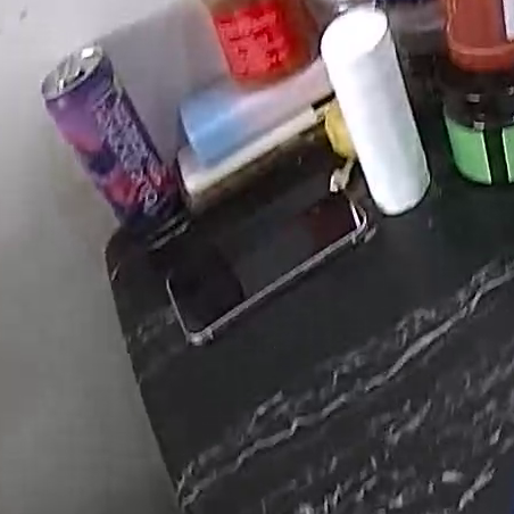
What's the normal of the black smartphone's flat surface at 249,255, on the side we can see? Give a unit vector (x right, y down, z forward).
[-0.41, -0.63, -0.66]
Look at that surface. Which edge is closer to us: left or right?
right
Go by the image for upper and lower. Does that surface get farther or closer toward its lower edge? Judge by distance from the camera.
closer
